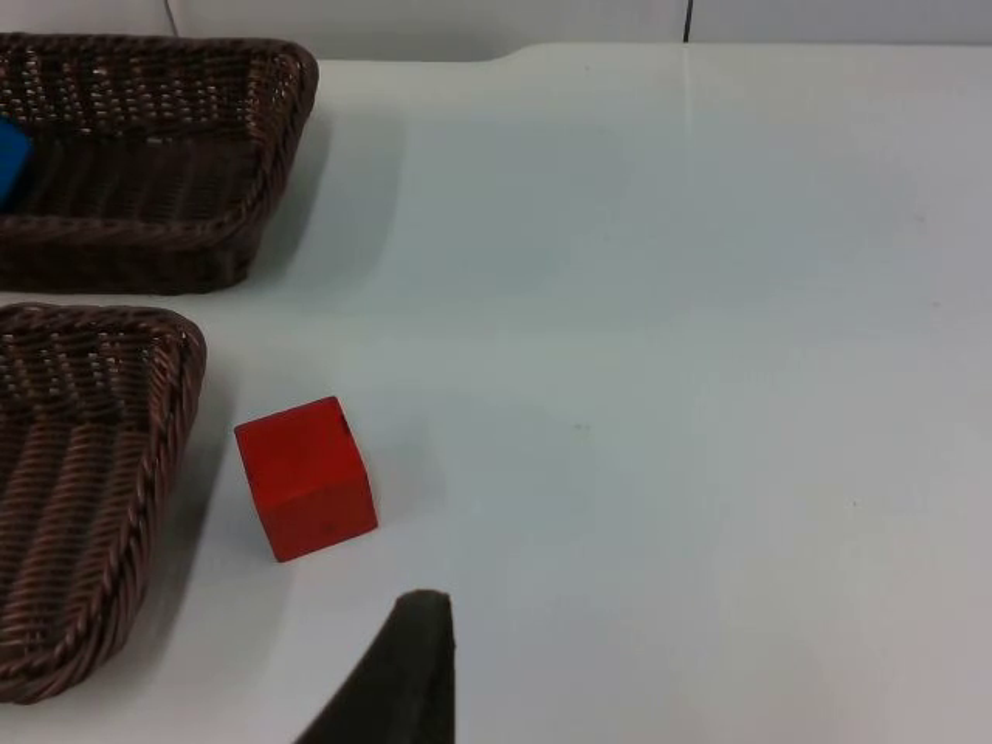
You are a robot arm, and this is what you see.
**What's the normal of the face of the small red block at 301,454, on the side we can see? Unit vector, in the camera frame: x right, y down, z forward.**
x=-0.02, y=-0.64, z=-0.77

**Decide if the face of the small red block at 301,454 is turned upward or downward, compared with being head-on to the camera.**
Up.

